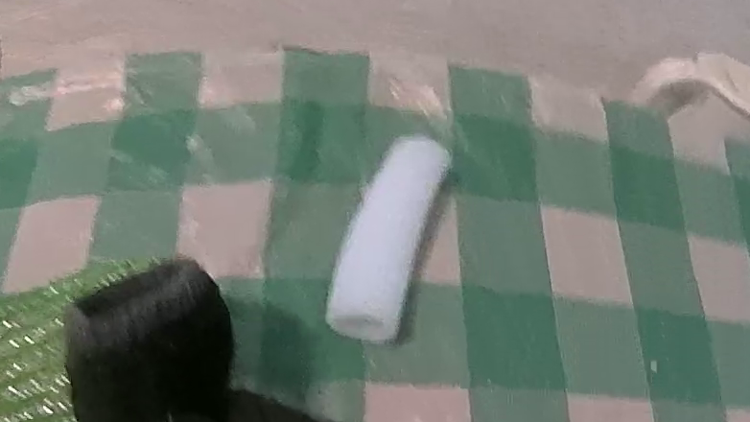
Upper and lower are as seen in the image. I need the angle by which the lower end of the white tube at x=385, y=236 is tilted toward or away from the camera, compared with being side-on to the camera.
31 degrees toward the camera
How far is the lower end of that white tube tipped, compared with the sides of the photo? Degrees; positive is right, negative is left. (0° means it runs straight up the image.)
-20
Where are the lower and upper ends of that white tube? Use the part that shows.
x=349, y=337 and x=423, y=136
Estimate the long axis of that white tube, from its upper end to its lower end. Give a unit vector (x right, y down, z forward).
[-0.29, 0.80, -0.52]
